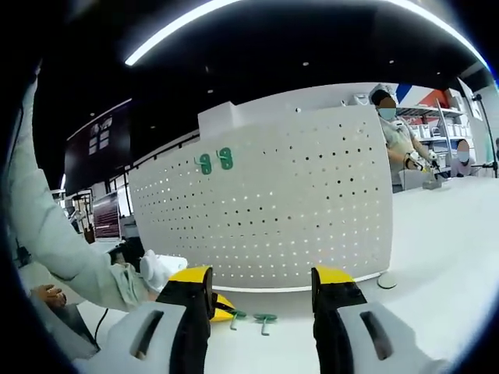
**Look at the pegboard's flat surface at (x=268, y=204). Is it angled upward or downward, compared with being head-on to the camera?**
down

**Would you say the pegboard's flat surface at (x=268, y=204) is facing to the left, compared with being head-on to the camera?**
yep

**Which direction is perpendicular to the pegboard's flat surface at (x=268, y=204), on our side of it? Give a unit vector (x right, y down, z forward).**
(-0.30, 0.09, -0.95)

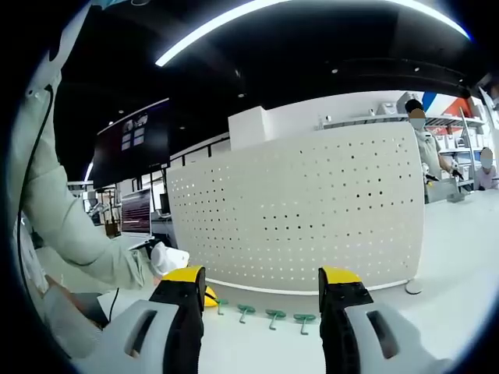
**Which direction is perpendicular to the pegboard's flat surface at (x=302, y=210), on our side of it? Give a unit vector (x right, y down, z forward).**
(-0.45, 0.04, -0.89)

